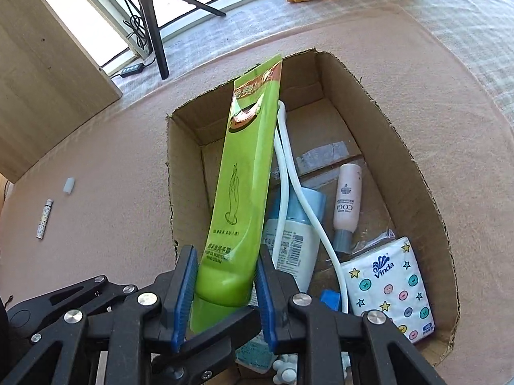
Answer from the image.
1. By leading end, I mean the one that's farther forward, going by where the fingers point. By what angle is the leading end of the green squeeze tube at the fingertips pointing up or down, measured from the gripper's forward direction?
Up by 61 degrees.
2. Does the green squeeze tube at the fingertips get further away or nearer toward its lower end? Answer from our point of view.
Nearer.
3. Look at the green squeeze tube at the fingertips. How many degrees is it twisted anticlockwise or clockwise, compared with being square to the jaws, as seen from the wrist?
Clockwise by 12 degrees.
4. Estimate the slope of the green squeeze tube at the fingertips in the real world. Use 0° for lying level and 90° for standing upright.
6 degrees.
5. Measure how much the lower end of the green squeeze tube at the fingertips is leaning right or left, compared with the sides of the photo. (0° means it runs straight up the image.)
Left by 10 degrees.
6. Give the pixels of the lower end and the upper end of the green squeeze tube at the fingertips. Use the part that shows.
(213, 336) and (262, 52)
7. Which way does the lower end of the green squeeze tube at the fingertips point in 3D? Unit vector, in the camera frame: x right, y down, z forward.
x=-0.15, y=0.96, z=-0.25
